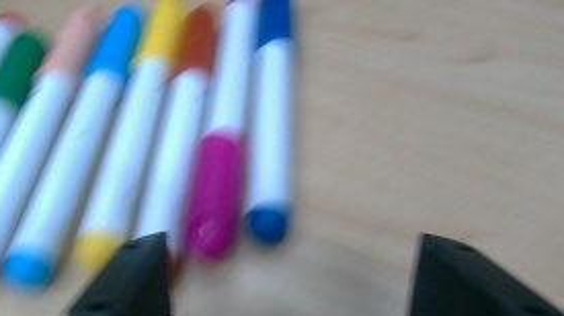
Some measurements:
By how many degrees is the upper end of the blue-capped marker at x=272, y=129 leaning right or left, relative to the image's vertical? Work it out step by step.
Ends: upper x=278, y=0; lower x=267, y=242
Result: 2 degrees right
